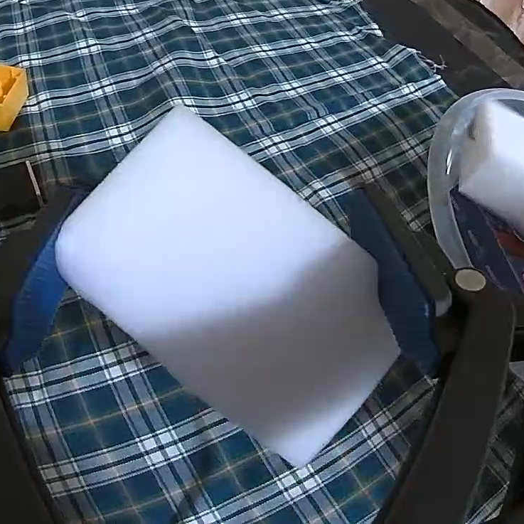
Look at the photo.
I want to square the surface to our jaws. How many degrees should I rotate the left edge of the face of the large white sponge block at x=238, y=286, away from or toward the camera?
turn it 4 deg away from the camera

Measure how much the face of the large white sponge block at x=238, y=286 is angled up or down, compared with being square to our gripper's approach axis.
45 deg up

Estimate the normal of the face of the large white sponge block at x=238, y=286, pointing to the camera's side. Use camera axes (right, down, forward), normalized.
x=0.18, y=-0.10, z=-0.98

